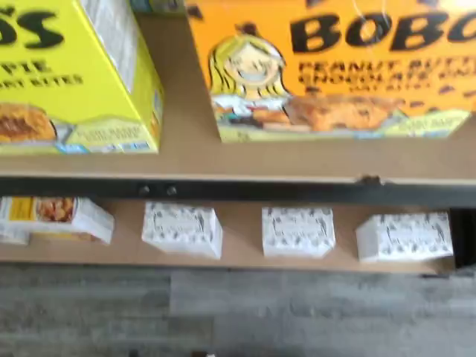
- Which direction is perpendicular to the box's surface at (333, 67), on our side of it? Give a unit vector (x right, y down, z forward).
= [-0.02, 0.95, -0.30]
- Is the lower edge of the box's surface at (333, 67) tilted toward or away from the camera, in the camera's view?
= Away from the camera
